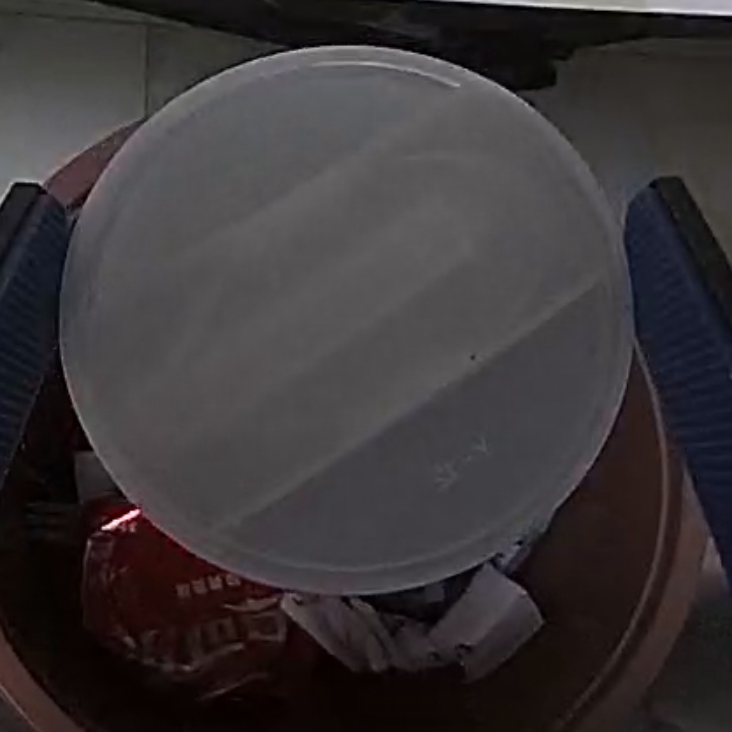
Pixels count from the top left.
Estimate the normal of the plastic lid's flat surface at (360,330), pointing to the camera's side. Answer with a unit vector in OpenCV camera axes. [0.06, -0.08, -0.99]
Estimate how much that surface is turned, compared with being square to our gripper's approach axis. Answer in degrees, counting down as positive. -44
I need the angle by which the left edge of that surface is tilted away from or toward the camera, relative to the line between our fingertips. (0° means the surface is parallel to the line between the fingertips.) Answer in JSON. {"direction": "toward", "degrees": 1}
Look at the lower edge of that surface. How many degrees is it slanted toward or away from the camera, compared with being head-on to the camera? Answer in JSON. {"direction": "toward", "degrees": 7}
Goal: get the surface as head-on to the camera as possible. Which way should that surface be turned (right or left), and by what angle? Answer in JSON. {"turn": "left", "degrees": 3}
